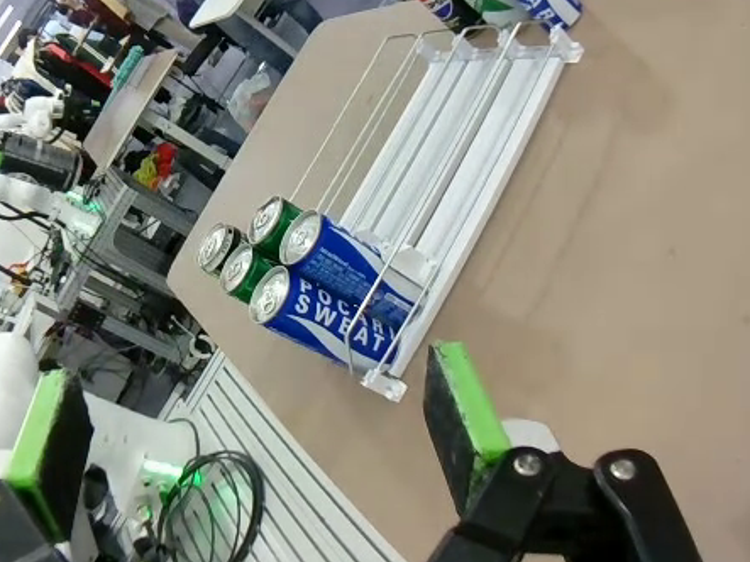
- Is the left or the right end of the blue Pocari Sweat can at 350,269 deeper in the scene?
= Right
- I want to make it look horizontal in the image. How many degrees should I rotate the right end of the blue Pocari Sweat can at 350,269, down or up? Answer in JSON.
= {"turn": "up", "degrees": 31}
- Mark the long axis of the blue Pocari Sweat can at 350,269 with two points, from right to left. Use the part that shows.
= 413,307 and 287,231
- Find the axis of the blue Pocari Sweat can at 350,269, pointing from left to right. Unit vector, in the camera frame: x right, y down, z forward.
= x=0.72, y=0.43, z=0.55
